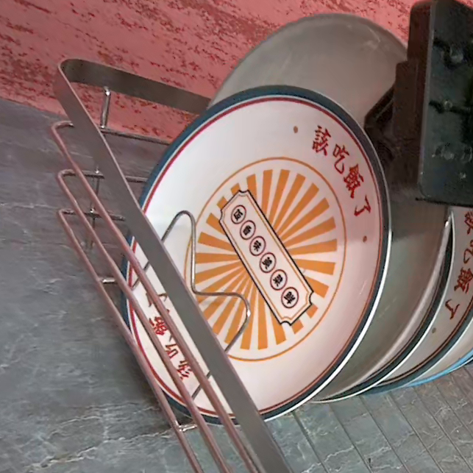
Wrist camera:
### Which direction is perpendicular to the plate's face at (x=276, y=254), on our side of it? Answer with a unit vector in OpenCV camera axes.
x=-0.65, y=-0.29, z=-0.70

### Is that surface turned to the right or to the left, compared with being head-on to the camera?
Left

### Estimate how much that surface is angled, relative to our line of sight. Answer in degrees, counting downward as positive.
-20

